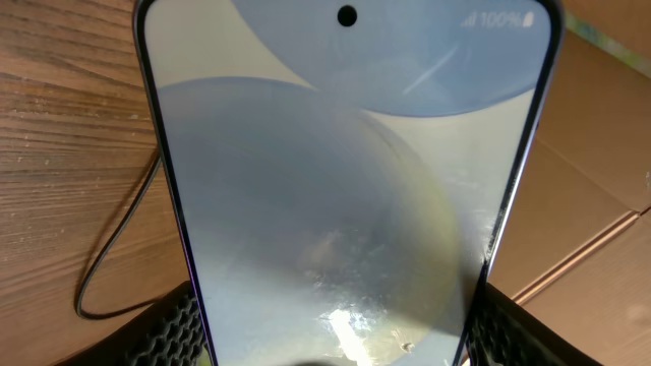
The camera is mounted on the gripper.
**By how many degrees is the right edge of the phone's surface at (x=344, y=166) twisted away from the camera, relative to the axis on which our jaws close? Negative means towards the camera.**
-1

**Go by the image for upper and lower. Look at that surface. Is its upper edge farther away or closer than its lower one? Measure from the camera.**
Closer

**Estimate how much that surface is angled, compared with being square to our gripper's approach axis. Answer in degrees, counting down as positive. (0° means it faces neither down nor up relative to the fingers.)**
1

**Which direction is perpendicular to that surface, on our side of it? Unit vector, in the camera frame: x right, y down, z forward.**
x=-0.03, y=0.45, z=-0.89

